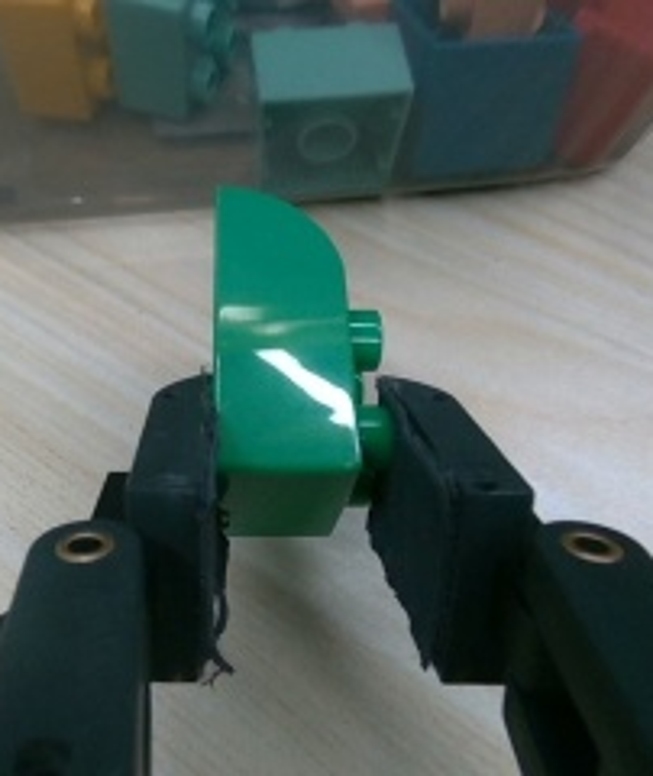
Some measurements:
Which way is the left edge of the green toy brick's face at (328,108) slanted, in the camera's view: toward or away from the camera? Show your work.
Normal (right, down, forward): [0.16, 0.90, -0.41]
Result: Toward.

